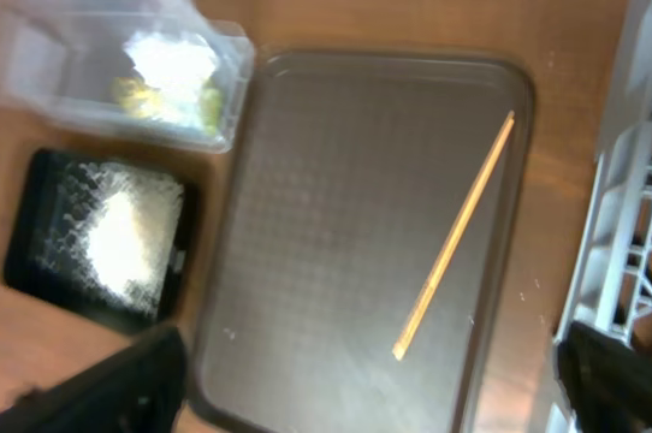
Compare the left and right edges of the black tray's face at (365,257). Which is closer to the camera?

The right edge.

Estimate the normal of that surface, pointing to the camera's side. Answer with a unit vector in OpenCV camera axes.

(-0.42, -0.11, -0.90)

